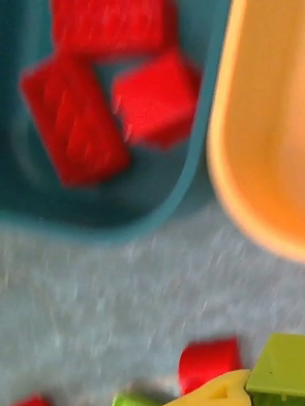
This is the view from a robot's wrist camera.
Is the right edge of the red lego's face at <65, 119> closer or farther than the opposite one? Closer.
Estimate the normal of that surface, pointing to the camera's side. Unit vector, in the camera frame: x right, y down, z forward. x=-0.54, y=0.00, z=-0.84
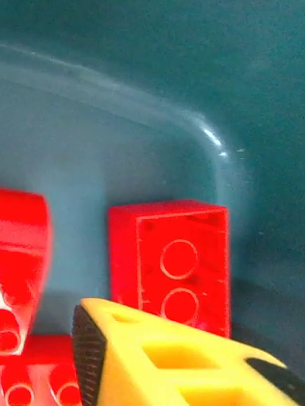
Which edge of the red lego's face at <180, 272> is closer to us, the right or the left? Left.
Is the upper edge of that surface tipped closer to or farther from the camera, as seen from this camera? Closer.
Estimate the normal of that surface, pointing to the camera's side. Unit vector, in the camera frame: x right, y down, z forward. x=0.44, y=0.15, z=-0.88
